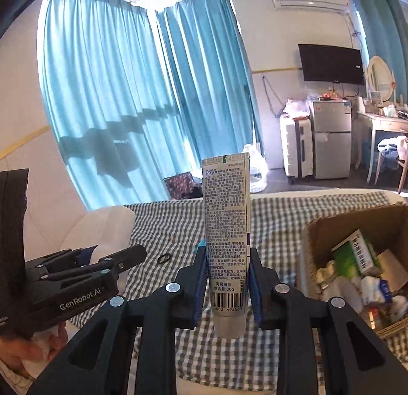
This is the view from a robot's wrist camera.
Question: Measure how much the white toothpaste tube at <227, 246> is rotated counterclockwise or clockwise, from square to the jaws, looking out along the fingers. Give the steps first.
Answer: Ends: upper <223, 153>; lower <231, 338>
Axis, lower to upper (right, down, forward): (-0.03, -1.00, 0.09)
Fingers: (0.12, -0.22, 0.97)
Result: 2 degrees counterclockwise.

